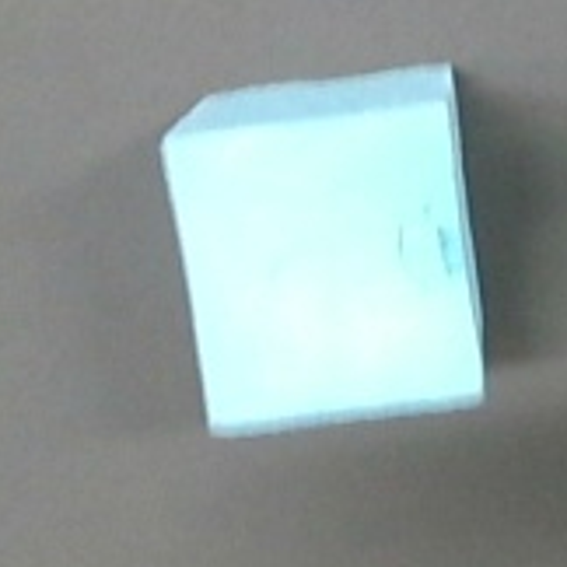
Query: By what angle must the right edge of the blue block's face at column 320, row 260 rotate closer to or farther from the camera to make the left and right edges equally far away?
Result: turn it 7° farther from the camera
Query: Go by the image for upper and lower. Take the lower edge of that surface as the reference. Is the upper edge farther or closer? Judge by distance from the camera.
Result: closer
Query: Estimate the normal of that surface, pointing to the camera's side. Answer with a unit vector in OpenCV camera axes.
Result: (-0.15, 0.24, -0.96)
